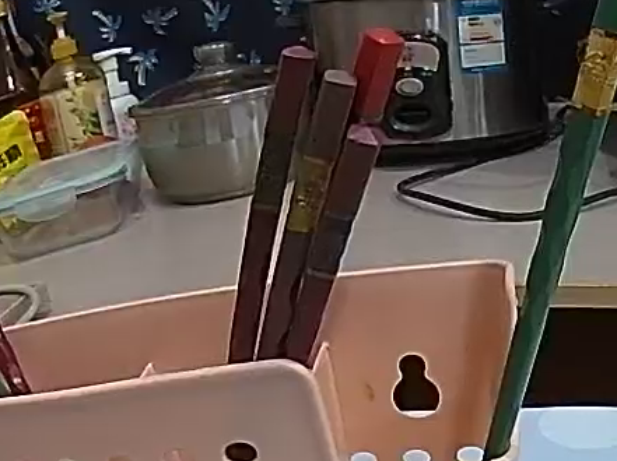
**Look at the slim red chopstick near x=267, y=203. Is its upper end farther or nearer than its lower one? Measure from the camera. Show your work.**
Ends: upper x=301, y=45; lower x=239, y=363
Axis, lower to upper (right, down, forward): [0.17, -0.89, -0.42]
Result: nearer

